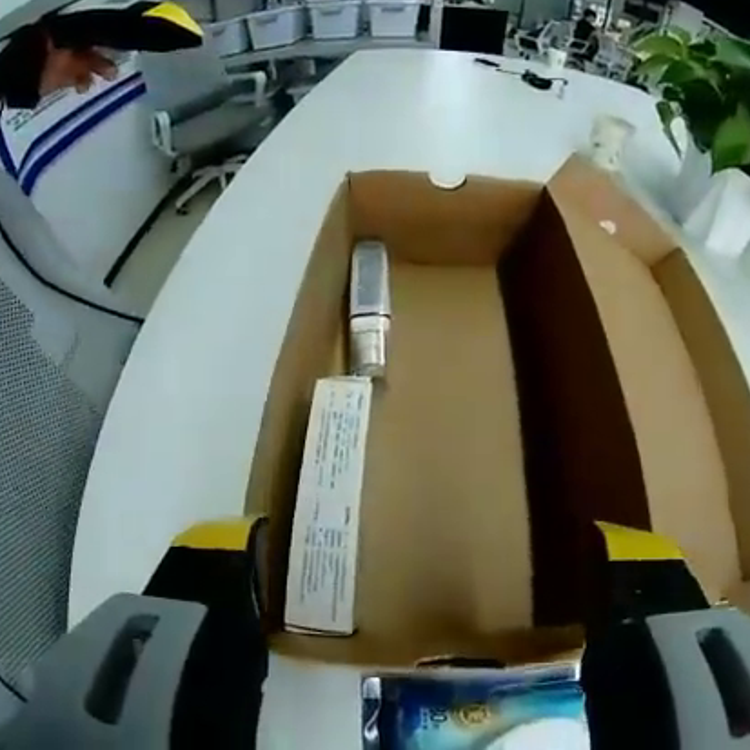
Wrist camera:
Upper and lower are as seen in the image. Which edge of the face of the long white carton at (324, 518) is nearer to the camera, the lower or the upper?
lower
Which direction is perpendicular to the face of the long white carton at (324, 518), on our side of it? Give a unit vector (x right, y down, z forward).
[-0.02, -0.53, -0.85]
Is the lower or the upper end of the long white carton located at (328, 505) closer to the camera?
lower
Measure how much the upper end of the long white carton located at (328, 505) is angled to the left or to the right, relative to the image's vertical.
right by 6 degrees
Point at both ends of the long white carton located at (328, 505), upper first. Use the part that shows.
(345, 375) and (319, 634)
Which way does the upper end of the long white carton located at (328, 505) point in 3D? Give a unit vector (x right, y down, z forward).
[0.09, -0.84, 0.53]
